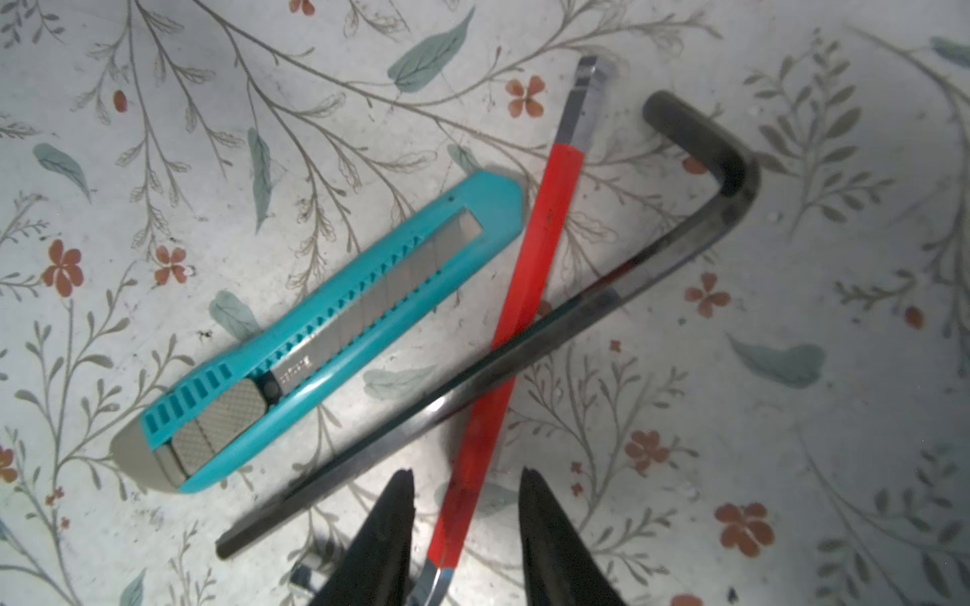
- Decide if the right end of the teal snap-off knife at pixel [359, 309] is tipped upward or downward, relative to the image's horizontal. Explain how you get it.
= Ends: right [517, 182]; left [138, 487]
Result: Upward
